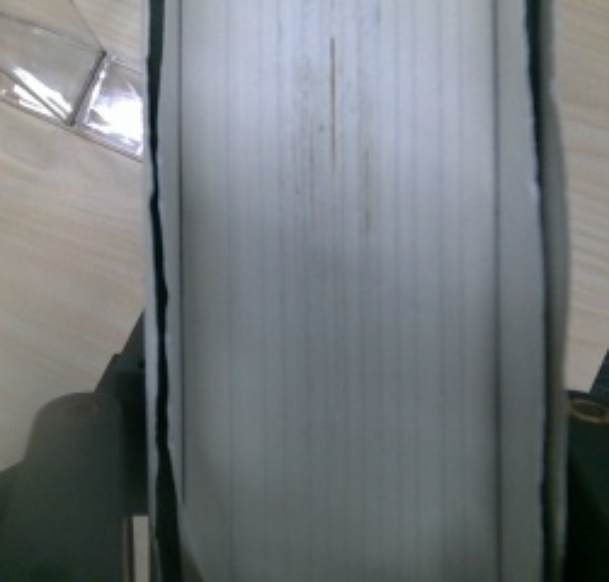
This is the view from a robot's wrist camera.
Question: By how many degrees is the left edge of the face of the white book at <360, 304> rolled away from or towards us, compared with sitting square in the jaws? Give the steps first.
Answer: Normal (right, down, forward): (-0.01, 0.03, -1.00)
Line between the fingertips: (0.99, 0.01, 0.11)
Result: 7° away from us

